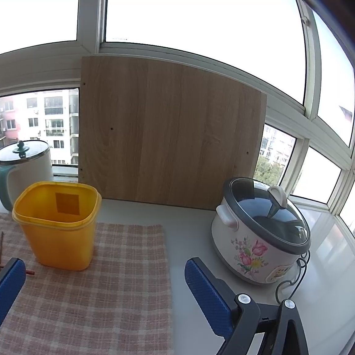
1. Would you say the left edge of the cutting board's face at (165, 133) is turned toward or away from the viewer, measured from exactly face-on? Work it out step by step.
Normal (right, down, forward): x=0.22, y=0.33, z=-0.92
Result: Toward
